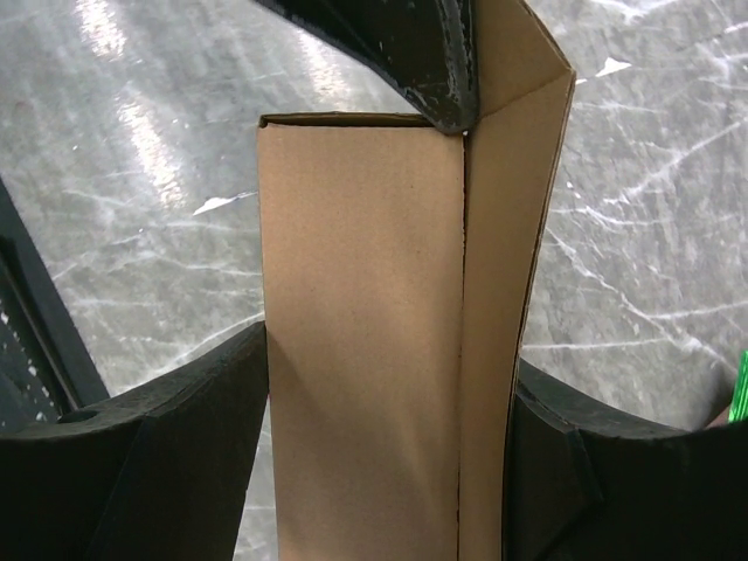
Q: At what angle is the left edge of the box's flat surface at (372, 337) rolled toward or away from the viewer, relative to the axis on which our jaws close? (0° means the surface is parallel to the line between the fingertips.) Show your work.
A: Normal (right, down, forward): [0.00, 0.15, -0.99]
Line between the fingertips: [1.00, 0.00, -0.03]
Result: Toward the viewer by 2°.
